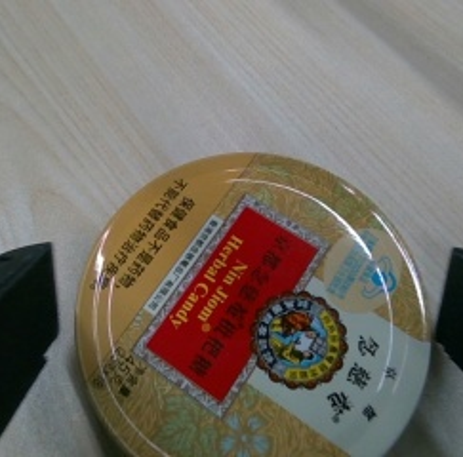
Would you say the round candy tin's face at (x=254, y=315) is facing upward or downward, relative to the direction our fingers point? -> up
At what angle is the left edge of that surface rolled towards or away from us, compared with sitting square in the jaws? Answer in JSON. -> {"direction": "away", "degrees": 4}
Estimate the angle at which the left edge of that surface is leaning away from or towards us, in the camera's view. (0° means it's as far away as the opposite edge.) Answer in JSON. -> {"direction": "towards", "degrees": 3}
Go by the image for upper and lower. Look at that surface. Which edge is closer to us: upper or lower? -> the lower edge
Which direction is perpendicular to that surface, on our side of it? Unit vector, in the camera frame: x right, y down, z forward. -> [0.01, -0.37, -0.93]
